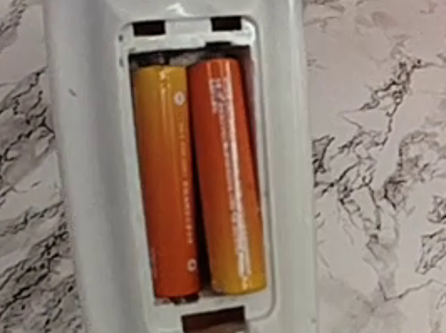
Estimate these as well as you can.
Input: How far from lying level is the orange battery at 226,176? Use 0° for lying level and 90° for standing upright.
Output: 38 deg
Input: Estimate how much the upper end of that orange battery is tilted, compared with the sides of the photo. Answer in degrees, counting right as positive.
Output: -5
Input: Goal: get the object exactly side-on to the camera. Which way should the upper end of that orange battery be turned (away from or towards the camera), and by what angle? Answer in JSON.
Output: {"turn": "away", "degrees": 6}
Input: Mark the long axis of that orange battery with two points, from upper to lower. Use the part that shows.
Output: 215,59 and 238,294
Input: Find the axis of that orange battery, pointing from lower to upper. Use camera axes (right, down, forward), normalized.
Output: (-0.10, -0.99, -0.07)
